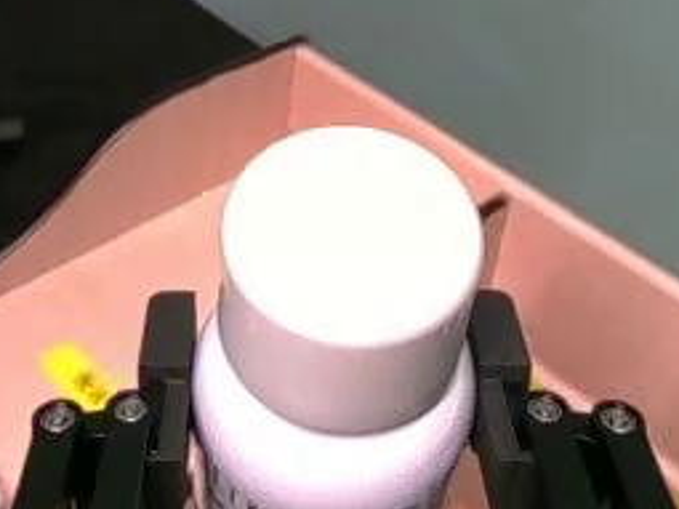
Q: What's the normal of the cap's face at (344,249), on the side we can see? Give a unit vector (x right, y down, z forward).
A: x=0.04, y=-0.62, z=-0.79
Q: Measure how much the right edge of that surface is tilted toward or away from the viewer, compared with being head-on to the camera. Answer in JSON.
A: {"direction": "away", "degrees": 3}
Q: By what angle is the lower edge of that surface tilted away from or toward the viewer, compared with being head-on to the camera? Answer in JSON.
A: {"direction": "toward", "degrees": 38}
